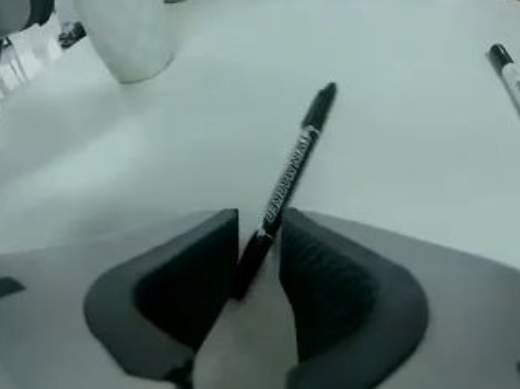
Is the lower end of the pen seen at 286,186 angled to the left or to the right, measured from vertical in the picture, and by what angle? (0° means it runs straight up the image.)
left by 25°
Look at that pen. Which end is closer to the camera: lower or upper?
lower
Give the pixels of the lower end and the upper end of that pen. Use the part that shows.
231,296 and 330,82
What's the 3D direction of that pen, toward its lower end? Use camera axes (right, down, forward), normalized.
(-0.43, 0.81, -0.41)
